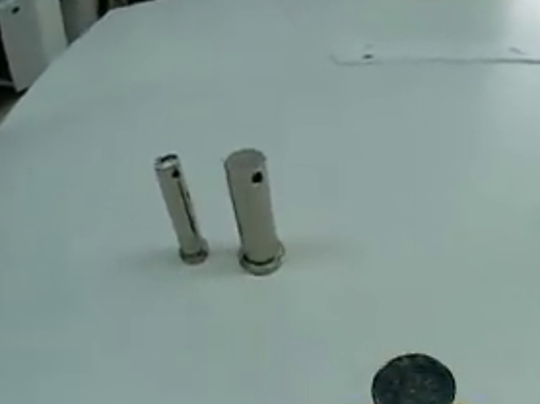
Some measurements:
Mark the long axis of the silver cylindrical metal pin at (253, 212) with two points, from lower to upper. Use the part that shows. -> (265, 274) and (243, 149)
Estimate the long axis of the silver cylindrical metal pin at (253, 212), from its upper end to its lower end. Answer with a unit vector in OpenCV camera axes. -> [0.11, 0.77, 0.63]
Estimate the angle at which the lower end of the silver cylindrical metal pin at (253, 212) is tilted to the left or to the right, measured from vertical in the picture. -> 10° right.
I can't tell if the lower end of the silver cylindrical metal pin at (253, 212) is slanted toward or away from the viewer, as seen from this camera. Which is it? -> Away.
